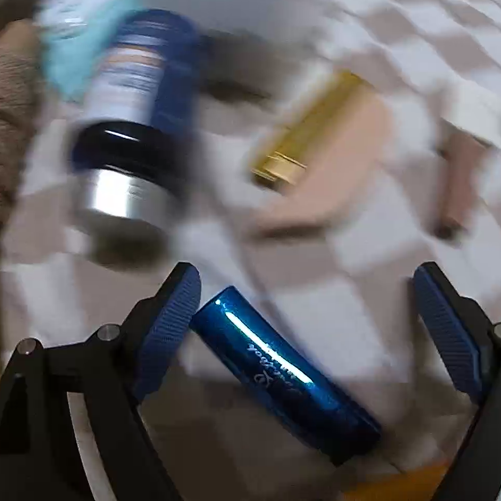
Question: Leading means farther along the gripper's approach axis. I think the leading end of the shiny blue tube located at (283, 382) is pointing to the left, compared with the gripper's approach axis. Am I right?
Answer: Yes.

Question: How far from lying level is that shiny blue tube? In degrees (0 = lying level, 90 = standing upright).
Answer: 1°.

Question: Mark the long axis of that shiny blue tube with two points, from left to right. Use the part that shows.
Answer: (210, 300) and (365, 454)

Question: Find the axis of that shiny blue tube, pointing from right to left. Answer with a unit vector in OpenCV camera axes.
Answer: (-0.63, -0.73, 0.25)

